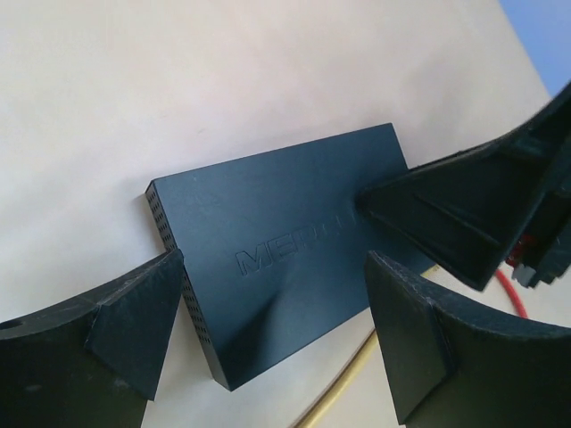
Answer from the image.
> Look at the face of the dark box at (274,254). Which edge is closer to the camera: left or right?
left
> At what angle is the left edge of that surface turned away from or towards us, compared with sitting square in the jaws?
30 deg towards
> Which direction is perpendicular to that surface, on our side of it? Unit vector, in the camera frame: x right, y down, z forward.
(0.49, -0.16, -0.85)
